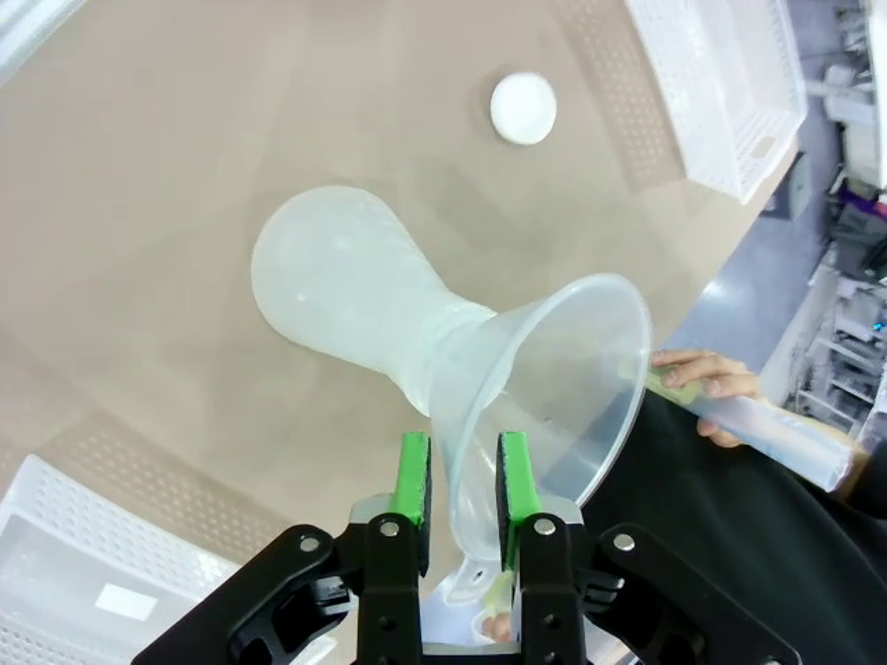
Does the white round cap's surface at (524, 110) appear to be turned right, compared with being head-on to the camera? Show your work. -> Normal (right, down, forward): x=0.45, y=0.39, z=-0.80
Result: Yes.
